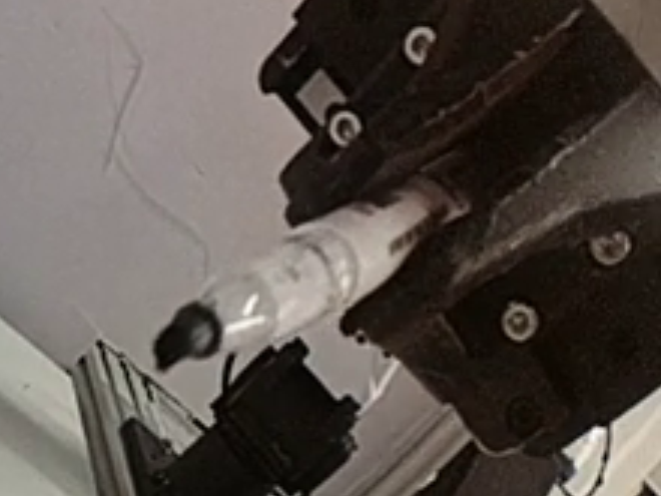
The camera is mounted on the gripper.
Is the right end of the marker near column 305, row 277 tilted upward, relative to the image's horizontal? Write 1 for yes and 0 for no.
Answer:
1
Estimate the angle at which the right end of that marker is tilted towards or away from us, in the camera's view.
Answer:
64 deg away from us
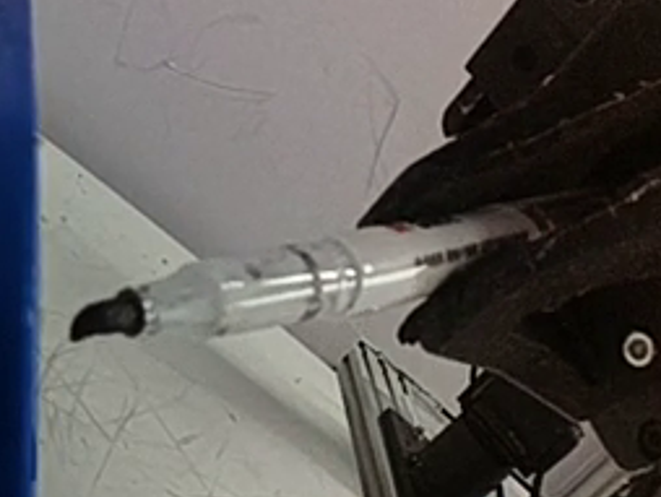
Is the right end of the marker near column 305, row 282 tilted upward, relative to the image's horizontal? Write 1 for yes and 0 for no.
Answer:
1
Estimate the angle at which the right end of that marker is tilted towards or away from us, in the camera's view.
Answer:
47 deg away from us
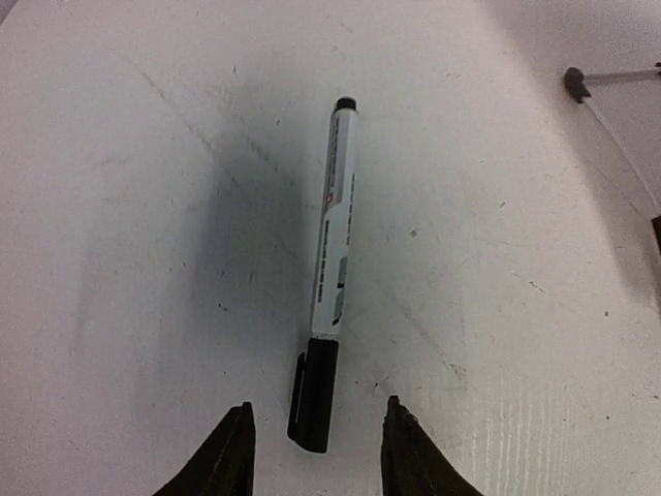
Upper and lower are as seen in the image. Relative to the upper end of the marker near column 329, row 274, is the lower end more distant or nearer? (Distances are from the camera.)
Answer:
nearer
